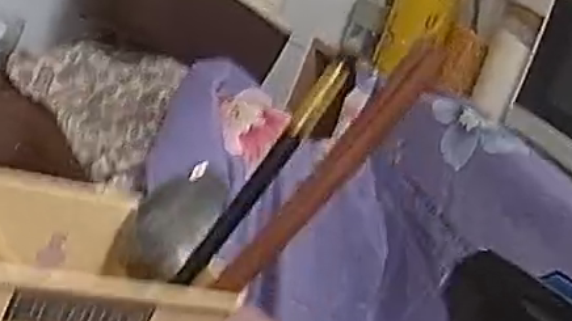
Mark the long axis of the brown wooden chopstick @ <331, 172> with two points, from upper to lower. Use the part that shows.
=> <437, 45> and <217, 295>
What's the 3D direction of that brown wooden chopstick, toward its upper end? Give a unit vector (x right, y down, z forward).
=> [0.69, -0.72, 0.09]
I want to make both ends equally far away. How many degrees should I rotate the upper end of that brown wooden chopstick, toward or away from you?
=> Turn it 7 degrees toward me
